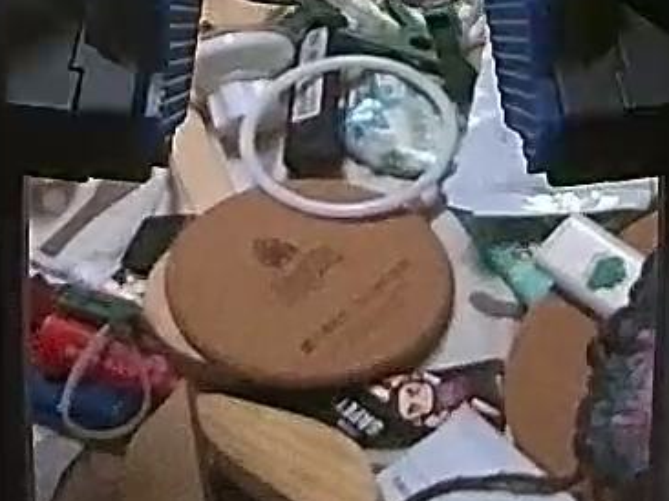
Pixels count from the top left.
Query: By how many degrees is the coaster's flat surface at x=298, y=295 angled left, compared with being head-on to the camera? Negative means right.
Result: 5
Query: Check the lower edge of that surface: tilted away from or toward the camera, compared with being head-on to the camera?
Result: Toward the camera
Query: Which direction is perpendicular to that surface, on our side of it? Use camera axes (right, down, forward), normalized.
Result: x=-0.06, y=-0.60, z=-0.79
